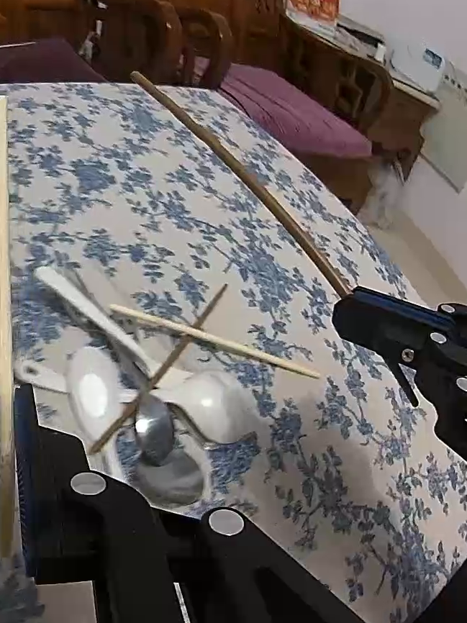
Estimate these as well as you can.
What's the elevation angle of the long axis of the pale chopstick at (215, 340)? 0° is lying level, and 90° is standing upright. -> 6 deg.
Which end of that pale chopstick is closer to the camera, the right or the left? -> Left.
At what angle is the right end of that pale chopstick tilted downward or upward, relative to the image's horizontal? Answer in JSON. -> {"direction": "down", "degrees": 19}
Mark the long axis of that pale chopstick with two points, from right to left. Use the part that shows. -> (320, 376) and (108, 305)
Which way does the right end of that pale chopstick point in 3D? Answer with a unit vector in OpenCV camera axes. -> x=0.87, y=0.30, z=0.38
